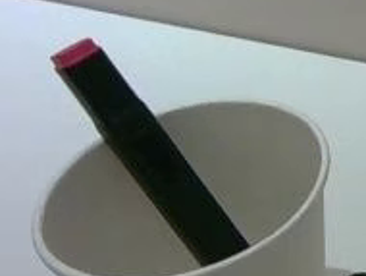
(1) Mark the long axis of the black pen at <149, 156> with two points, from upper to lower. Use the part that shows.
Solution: <67, 48> and <227, 260>
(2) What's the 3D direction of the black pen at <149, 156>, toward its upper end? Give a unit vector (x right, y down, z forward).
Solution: (-0.57, -0.82, -0.01)
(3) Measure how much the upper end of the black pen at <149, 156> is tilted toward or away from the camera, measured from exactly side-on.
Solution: 1° toward
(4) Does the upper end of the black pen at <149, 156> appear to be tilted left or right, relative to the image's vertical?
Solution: left
